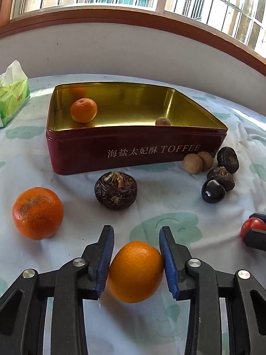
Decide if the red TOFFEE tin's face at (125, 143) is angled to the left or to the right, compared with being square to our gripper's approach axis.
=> right
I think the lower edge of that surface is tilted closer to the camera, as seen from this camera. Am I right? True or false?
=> false
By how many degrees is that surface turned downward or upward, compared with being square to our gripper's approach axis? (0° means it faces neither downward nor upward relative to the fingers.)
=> down by 33°
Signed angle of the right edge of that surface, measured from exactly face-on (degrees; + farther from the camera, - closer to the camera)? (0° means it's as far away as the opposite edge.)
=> 21
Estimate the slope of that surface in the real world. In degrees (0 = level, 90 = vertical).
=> 87°
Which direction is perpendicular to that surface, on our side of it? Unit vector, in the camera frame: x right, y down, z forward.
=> (0.34, 0.67, -0.66)
